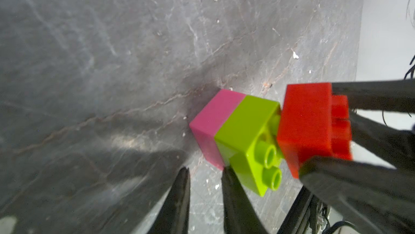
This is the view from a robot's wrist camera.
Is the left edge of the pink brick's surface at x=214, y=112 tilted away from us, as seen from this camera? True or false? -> true
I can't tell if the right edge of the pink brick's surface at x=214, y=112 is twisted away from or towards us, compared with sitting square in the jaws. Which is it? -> towards
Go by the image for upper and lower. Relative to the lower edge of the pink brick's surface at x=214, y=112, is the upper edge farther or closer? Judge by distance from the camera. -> farther
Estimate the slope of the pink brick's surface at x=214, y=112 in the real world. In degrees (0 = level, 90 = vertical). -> 89 deg
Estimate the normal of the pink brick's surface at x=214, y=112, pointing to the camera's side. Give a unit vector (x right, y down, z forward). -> x=-0.37, y=-0.64, z=-0.67
